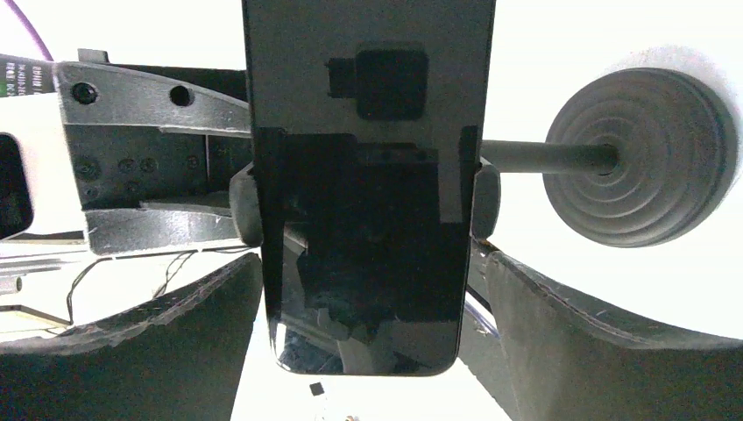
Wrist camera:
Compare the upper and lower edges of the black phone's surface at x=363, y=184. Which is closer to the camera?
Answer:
upper
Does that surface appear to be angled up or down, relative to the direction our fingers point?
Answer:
up
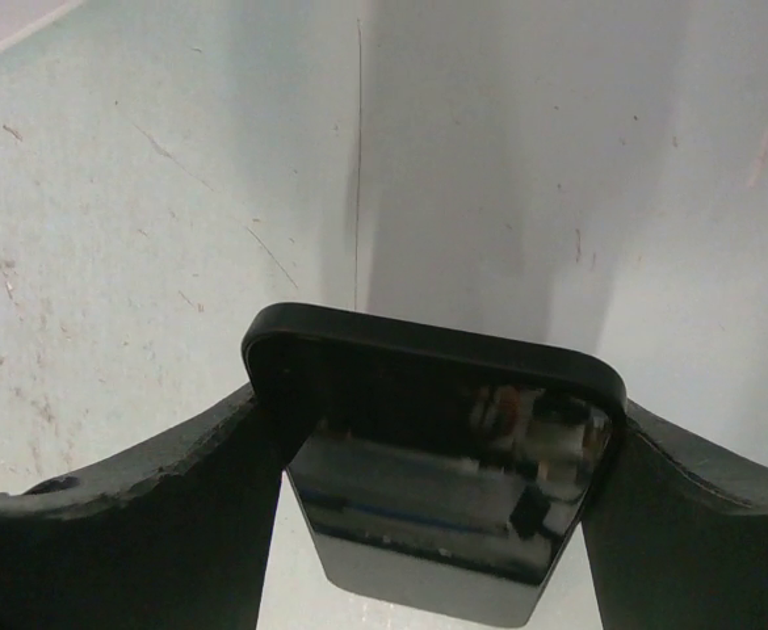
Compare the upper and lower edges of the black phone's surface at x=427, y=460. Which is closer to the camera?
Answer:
upper
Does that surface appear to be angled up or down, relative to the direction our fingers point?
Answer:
up
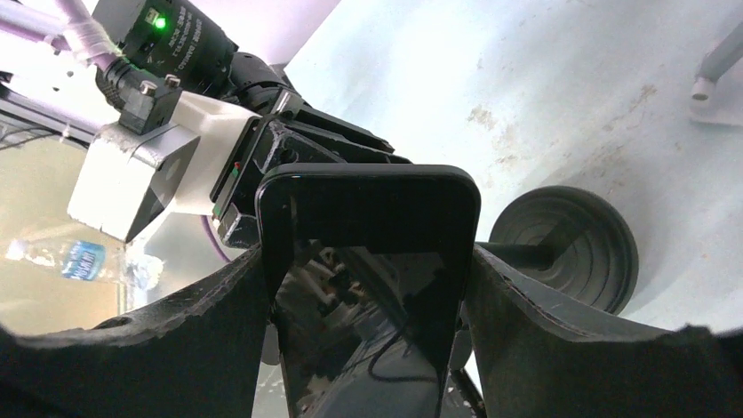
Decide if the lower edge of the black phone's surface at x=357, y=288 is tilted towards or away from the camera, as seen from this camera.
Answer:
away
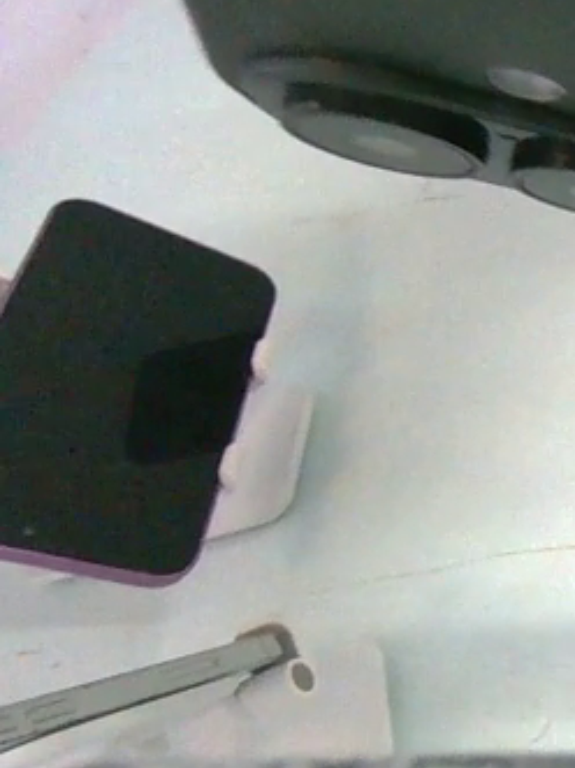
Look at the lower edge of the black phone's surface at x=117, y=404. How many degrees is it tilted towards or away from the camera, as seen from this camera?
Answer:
towards by 32°
